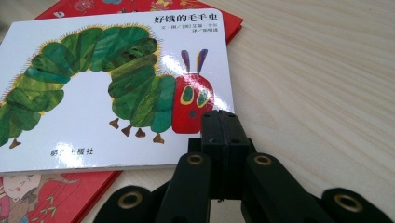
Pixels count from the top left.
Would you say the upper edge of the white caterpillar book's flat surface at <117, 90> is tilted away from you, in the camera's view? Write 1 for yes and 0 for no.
1

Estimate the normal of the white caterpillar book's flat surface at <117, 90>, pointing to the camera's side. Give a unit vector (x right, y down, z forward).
(-0.04, -0.41, -0.91)

